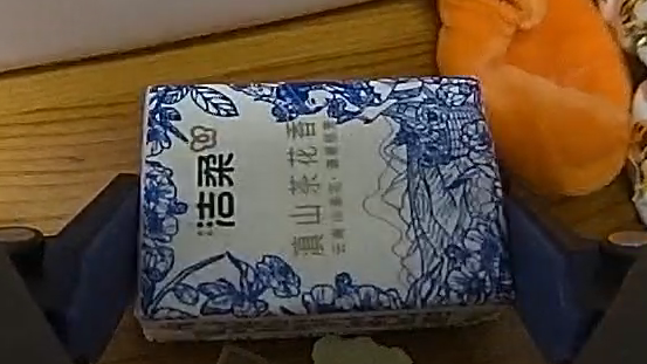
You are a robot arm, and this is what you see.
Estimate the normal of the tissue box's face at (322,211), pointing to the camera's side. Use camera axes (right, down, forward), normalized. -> x=0.03, y=-0.35, z=-0.94
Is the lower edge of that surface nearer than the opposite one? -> Yes
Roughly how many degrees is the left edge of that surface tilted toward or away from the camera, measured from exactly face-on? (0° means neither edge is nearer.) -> Toward by 2 degrees
